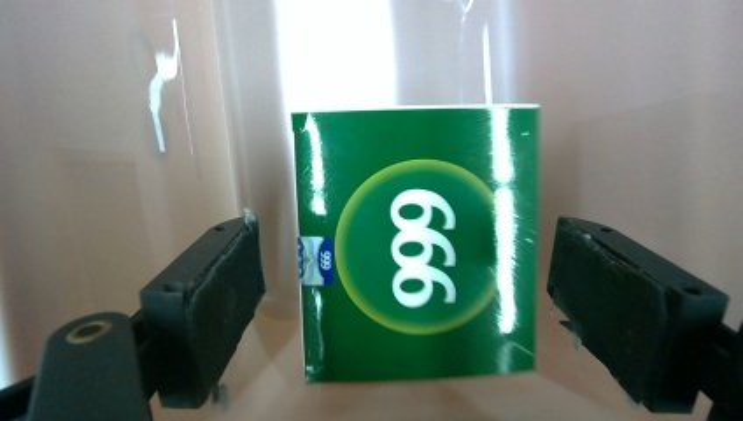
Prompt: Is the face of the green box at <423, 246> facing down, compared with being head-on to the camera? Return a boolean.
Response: True

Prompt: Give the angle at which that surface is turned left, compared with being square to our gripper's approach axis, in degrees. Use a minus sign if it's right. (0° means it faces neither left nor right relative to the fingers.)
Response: -2

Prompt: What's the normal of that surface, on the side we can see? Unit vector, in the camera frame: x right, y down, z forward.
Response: (0.04, 0.09, -1.00)

